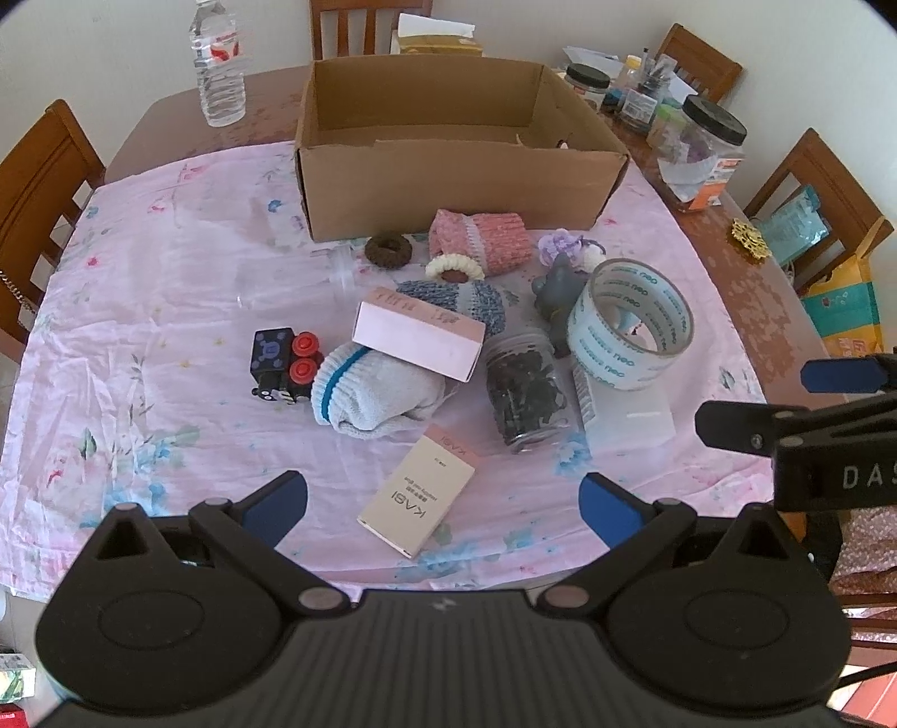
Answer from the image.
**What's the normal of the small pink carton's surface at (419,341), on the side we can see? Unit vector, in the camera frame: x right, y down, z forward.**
(-0.15, 0.38, -0.91)

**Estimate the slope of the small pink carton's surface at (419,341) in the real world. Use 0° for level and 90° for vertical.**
54 degrees.

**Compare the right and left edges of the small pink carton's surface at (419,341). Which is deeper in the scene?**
The left edge.

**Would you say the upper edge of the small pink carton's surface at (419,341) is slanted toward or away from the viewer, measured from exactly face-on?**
Toward the viewer.

